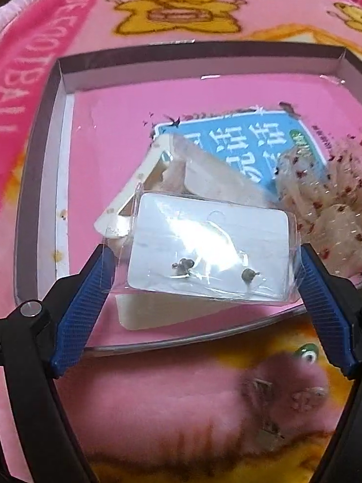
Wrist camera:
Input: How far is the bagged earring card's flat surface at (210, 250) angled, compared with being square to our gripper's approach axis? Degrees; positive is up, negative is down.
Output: 45
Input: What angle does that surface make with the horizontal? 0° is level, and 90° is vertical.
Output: 7°
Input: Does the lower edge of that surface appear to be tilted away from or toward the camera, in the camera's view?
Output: Toward the camera
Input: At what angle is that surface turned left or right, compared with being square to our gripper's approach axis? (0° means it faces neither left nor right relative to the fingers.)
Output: Right by 4°
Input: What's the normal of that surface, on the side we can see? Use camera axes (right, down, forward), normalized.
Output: x=0.00, y=-0.29, z=-0.96
